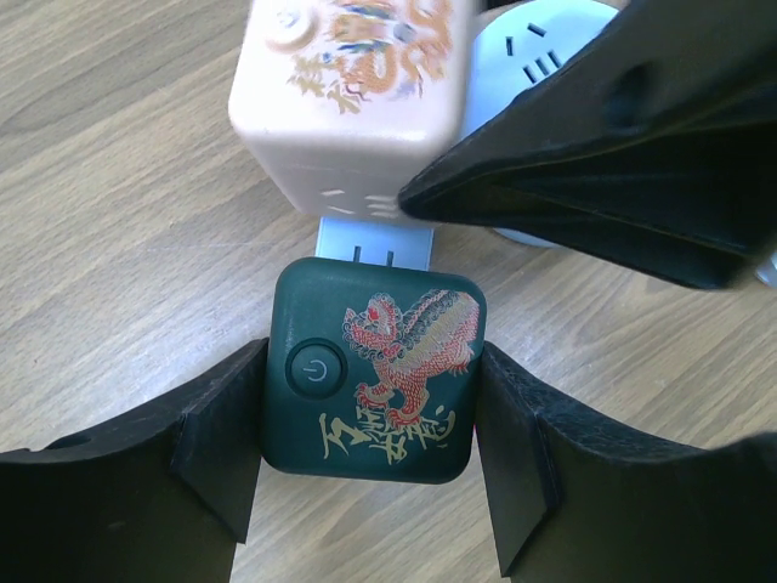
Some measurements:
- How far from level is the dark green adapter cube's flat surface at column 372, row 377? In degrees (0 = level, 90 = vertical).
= 4°
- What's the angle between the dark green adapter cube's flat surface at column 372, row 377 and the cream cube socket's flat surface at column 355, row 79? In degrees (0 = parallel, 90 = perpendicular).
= 7°
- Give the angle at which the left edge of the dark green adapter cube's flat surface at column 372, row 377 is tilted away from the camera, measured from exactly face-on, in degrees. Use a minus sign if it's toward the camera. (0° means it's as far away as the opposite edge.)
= -2
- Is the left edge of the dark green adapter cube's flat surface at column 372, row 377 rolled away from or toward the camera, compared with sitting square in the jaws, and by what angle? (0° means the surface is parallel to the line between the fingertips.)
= 5° toward the camera
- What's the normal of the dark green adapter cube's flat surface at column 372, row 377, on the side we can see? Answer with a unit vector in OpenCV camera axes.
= [0.08, -0.03, -1.00]
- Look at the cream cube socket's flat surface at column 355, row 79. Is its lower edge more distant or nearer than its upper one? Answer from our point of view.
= nearer
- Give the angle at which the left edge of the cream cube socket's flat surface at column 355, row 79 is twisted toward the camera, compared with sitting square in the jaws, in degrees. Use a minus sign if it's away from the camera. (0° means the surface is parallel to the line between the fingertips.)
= 1
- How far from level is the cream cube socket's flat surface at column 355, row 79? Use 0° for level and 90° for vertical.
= 9°
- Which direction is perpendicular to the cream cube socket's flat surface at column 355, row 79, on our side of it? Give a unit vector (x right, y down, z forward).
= [0.00, -0.14, -0.99]
